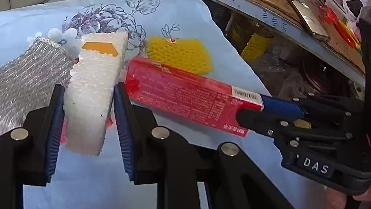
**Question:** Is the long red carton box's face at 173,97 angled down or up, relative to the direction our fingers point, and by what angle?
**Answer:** 1 degree down

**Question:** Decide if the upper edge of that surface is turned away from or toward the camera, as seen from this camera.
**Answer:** Toward the camera

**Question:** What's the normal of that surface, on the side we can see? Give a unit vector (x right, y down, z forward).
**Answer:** x=-0.06, y=0.52, z=-0.85

